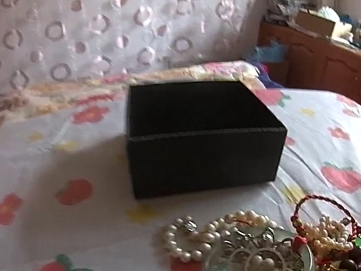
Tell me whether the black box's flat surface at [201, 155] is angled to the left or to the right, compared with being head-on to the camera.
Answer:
right
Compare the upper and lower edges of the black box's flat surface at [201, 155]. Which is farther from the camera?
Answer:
lower
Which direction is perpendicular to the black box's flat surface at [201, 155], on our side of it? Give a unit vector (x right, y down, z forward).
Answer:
(0.18, 0.49, -0.85)
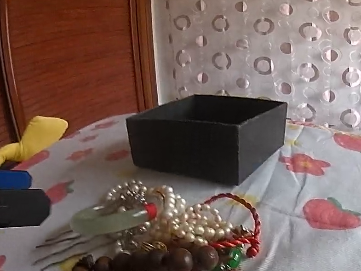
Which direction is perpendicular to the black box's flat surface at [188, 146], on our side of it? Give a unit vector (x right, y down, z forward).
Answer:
(-0.55, 0.30, -0.78)
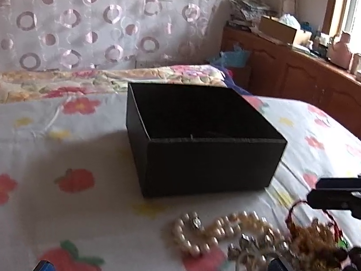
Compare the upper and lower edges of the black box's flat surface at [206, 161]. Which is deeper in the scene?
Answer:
lower
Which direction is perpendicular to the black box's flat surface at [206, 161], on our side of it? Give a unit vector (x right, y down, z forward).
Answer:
(0.28, 0.50, -0.82)
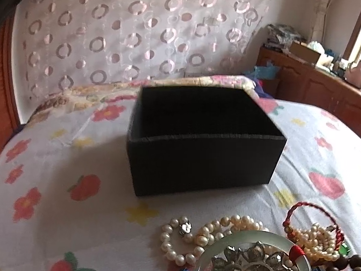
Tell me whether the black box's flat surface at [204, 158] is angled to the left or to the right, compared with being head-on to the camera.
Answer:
right
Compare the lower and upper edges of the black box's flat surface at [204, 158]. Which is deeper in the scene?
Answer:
lower
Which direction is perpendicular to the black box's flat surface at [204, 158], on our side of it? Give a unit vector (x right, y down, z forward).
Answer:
(0.13, 0.53, -0.84)
